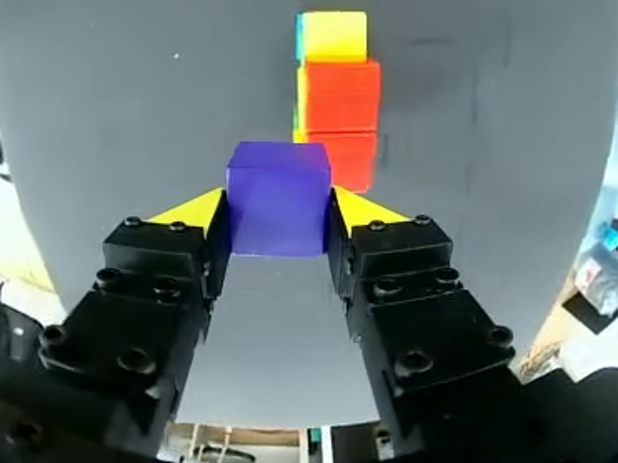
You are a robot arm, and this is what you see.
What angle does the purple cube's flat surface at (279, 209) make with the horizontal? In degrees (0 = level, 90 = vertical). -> 2 degrees
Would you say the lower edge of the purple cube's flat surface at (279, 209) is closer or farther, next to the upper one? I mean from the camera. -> farther
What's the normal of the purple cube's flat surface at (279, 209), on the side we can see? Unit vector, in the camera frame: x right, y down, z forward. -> (0.04, 0.61, -0.79)
